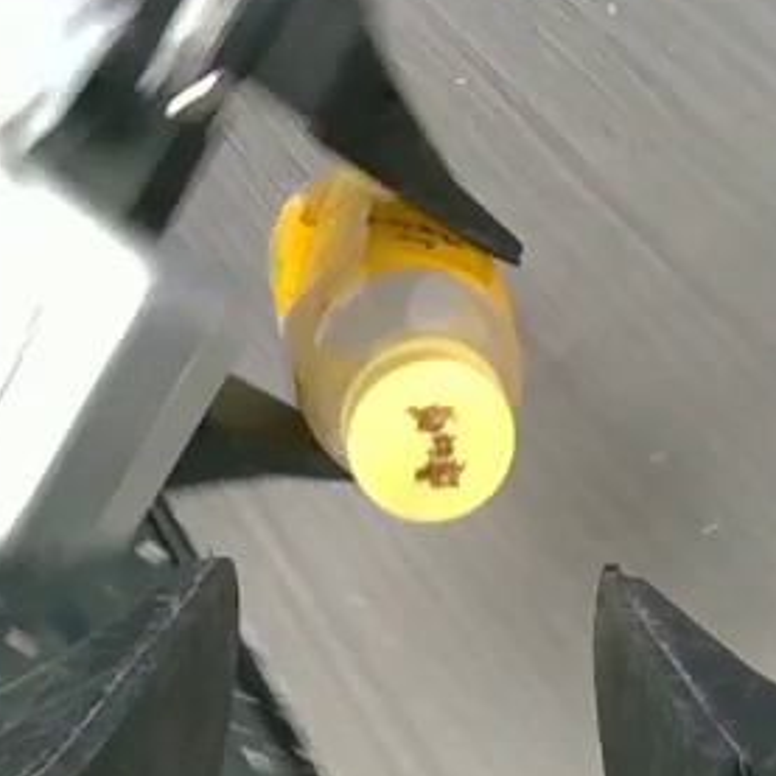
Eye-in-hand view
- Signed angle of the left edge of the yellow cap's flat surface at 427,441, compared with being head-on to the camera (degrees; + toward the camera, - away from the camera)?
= 5
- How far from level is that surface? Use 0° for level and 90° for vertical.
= 44 degrees
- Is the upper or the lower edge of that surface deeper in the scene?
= Lower
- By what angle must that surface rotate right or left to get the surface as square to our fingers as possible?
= Turn it left by 6 degrees
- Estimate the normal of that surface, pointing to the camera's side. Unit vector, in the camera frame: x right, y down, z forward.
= x=0.05, y=0.24, z=-0.97
